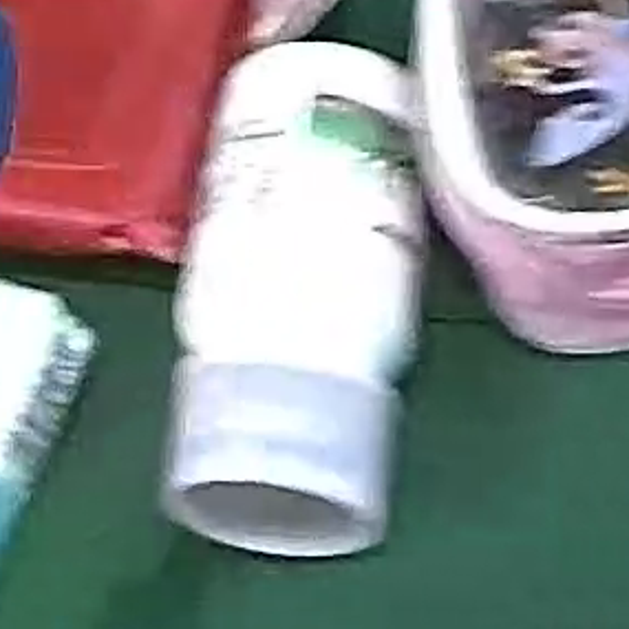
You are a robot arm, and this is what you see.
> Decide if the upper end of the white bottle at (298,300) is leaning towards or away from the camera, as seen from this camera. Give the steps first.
Ends: upper (330,43); lower (271,555)
Axis, lower to upper (right, down, forward): x=0.11, y=-0.91, z=0.41
Result: away
